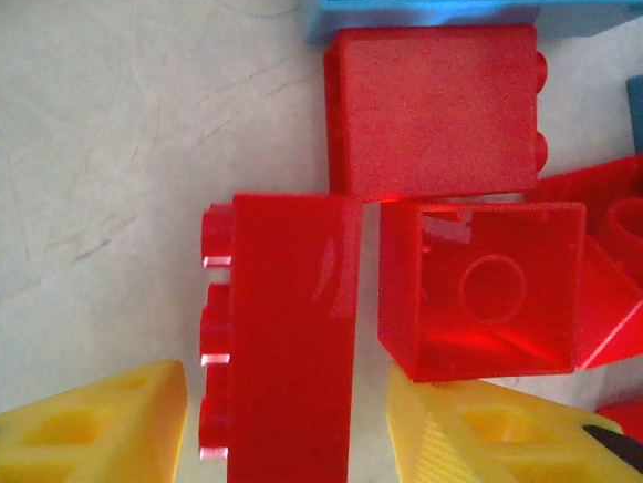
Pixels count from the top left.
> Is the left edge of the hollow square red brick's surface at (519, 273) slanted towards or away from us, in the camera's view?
Towards
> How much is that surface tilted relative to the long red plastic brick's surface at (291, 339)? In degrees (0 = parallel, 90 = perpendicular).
7°
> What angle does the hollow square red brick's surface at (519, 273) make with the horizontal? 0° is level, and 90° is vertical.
7°
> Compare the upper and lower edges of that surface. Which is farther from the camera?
Lower
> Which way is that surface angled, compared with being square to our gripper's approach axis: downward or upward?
Up
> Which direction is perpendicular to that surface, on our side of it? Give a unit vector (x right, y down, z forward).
(0.09, 0.08, -0.99)
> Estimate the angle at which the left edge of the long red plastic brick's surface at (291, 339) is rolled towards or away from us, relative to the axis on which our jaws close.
4° towards
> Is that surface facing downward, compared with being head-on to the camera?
Yes
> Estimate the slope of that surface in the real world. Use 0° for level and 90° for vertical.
2°
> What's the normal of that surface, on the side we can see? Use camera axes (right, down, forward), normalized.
(0.16, 0.16, -0.97)
